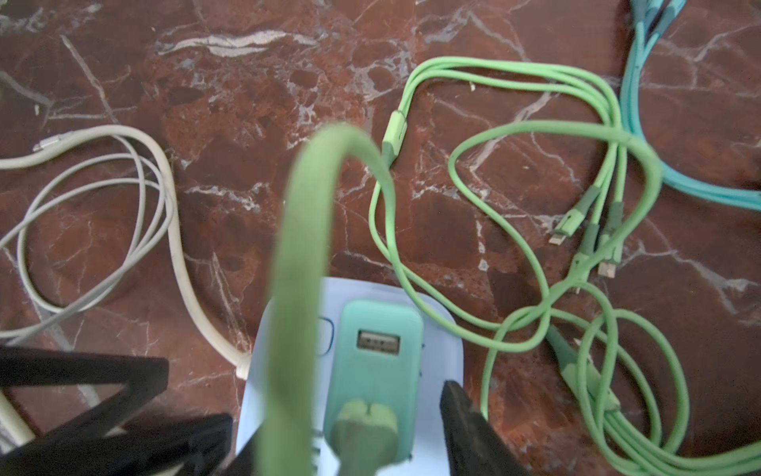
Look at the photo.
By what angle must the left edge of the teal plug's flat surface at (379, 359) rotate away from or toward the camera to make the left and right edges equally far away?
Turn it 4° toward the camera.
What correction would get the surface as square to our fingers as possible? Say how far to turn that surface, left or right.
Turn it 8° right.
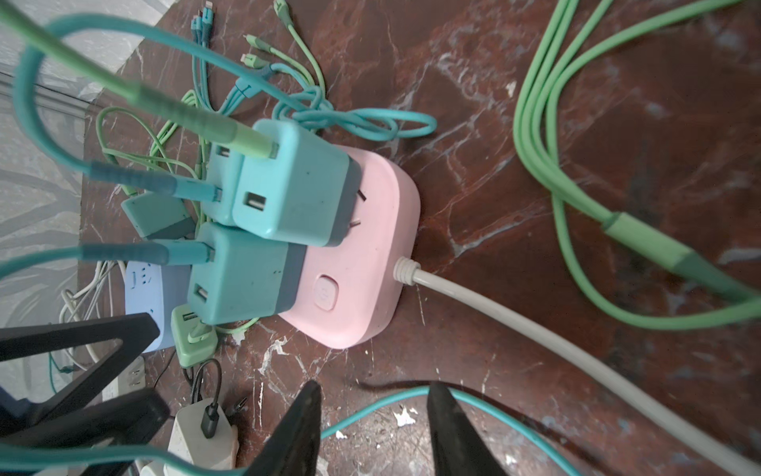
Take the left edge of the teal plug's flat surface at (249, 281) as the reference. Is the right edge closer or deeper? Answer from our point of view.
Deeper.
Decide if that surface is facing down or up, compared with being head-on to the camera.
Down.
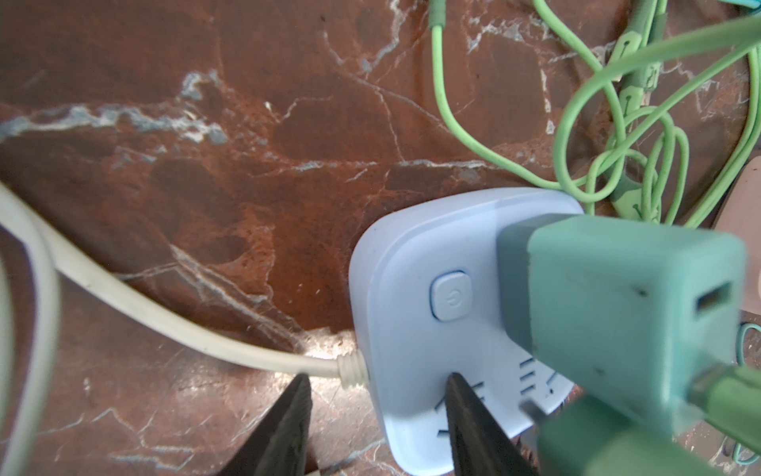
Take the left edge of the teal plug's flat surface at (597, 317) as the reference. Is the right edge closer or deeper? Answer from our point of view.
Closer.
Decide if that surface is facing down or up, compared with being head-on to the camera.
Down.
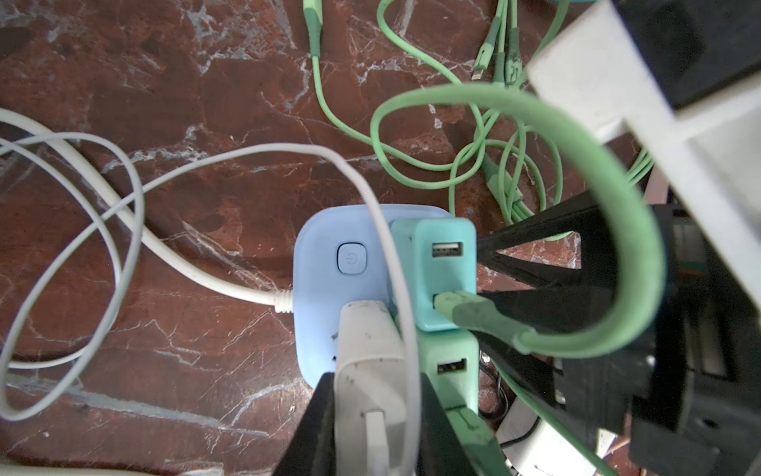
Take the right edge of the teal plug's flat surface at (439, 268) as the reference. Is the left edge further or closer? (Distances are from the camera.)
Closer.
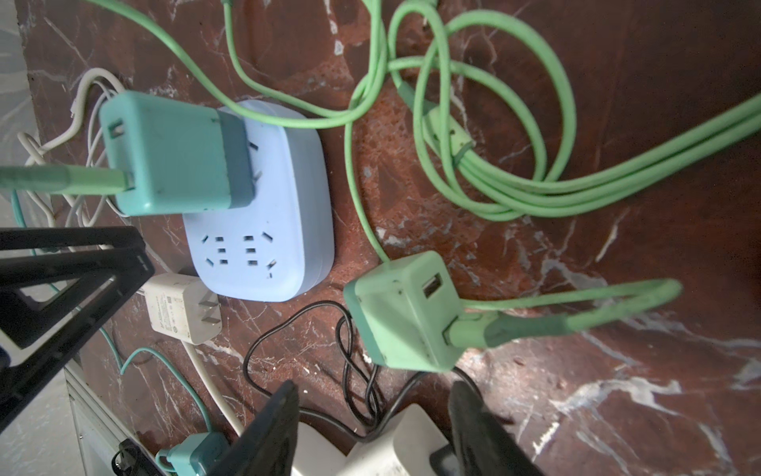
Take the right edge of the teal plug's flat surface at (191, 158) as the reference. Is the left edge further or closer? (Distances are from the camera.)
Closer.
